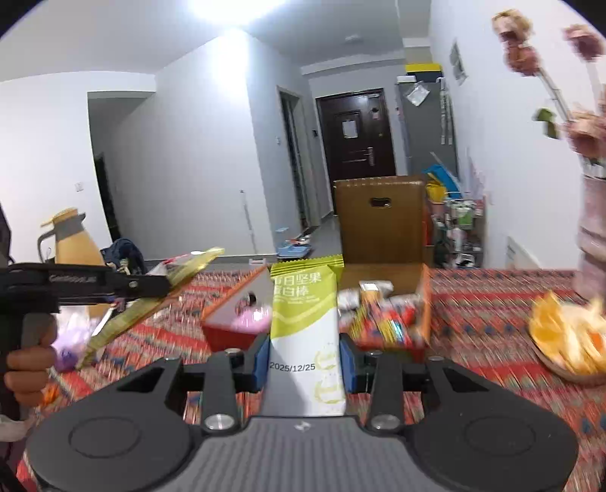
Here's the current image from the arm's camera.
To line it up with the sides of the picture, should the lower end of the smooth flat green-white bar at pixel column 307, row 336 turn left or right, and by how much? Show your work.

Ends: lower column 306, row 416; upper column 307, row 255
Result: 0°

